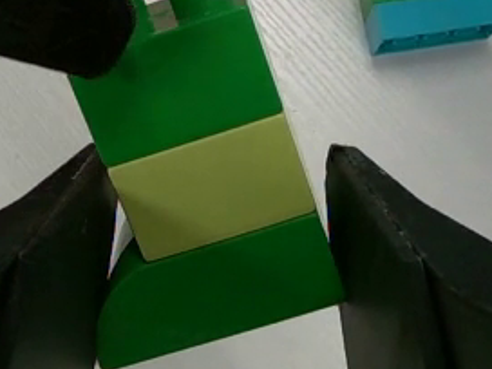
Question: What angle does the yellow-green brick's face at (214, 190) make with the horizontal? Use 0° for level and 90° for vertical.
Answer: 29 deg

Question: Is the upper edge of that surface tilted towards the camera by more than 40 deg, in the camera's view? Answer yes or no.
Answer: No

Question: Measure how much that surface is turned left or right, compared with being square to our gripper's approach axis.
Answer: Right by 1 deg

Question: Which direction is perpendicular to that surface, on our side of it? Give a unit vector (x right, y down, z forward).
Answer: (0.03, 0.41, -0.91)

